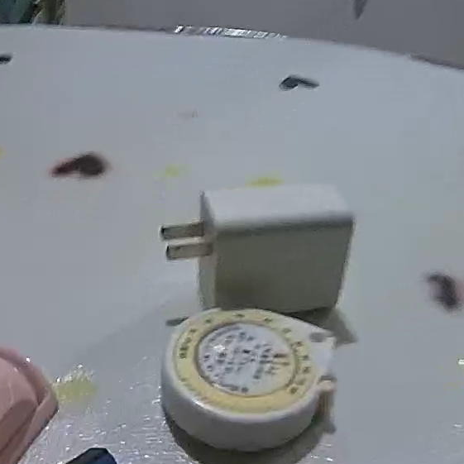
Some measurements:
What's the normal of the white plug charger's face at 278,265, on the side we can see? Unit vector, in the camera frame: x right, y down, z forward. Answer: [0.21, 0.51, -0.83]
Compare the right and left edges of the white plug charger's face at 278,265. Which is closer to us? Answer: The left edge
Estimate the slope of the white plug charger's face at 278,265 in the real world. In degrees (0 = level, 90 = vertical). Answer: 88 deg
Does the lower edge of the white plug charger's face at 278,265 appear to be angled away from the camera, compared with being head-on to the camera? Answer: Yes
